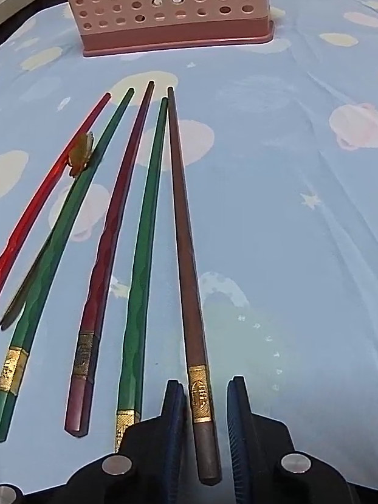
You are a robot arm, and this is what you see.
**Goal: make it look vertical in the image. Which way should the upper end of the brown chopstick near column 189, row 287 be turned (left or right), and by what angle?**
Turn it 6° right.

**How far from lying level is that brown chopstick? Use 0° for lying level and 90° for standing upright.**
0°.

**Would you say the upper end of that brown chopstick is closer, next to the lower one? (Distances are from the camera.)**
No.

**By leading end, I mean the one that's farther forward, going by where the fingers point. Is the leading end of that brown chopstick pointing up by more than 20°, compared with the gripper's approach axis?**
Yes.

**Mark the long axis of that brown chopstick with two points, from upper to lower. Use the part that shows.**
column 171, row 89 and column 210, row 485

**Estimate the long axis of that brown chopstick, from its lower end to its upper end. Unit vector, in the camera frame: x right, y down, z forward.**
x=-0.08, y=-0.78, z=0.62

